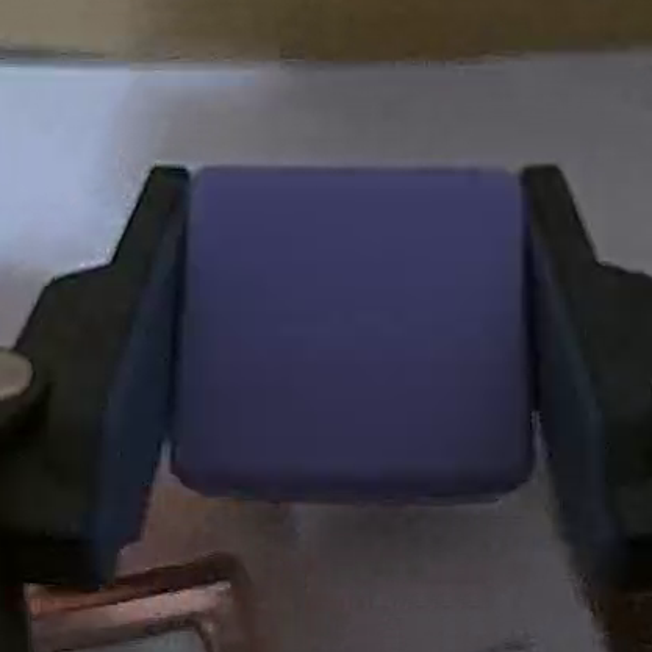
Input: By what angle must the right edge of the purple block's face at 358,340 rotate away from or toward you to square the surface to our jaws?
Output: Turn it away from me by 3 degrees.
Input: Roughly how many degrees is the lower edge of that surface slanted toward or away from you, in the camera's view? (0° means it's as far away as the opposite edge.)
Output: Toward by 10 degrees.
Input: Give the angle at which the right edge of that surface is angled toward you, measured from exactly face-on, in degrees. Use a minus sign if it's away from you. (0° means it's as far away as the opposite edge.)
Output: 2
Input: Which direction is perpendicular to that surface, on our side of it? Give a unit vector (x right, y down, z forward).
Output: x=-0.06, y=-0.19, z=-0.98
